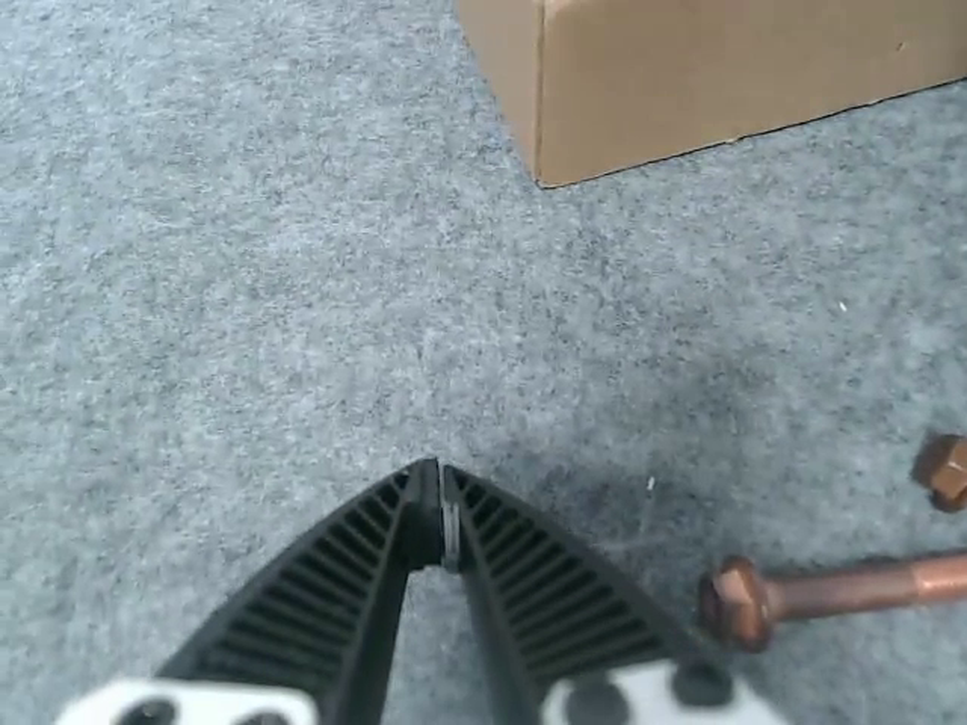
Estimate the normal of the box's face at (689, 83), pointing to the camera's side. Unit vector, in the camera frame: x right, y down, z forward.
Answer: [0.25, 0.81, -0.54]
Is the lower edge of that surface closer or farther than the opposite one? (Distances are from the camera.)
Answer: farther
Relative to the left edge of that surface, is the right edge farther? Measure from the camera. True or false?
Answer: true
